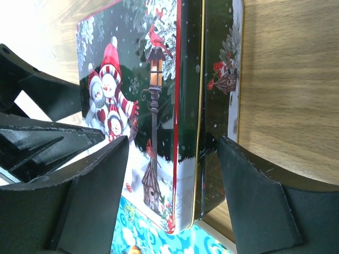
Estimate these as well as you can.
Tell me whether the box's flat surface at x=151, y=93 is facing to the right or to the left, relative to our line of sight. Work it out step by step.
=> Normal (right, down, forward): x=-0.76, y=0.15, z=-0.63
Result: Left.
